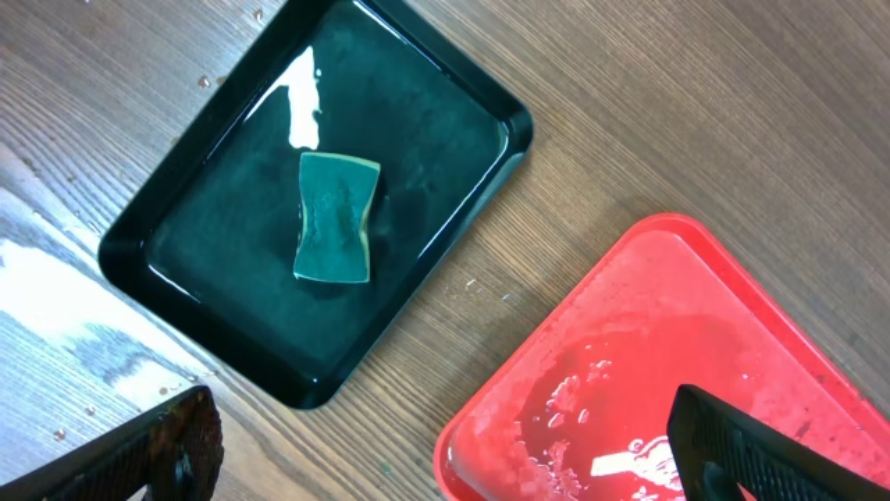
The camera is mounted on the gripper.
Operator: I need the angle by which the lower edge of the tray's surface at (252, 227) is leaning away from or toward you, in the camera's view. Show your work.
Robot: Normal (right, down, forward): x=0.10, y=0.08, z=-0.99
Result: 2° away from me
